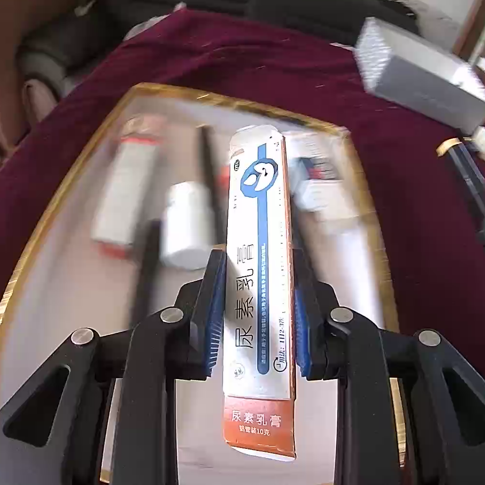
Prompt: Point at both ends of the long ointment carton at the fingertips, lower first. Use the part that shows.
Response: (259, 461) and (257, 125)

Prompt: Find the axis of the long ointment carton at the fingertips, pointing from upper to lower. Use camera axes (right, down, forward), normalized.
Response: x=-0.01, y=0.95, z=-0.31

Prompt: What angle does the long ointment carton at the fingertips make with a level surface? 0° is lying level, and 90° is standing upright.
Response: 14°.

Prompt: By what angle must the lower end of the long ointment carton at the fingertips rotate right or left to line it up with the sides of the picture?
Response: 0°.

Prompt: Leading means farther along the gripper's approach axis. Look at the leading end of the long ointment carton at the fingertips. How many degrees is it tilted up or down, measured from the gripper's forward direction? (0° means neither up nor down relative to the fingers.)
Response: 45° up.

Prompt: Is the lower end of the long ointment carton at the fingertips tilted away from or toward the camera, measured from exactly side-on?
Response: Toward.

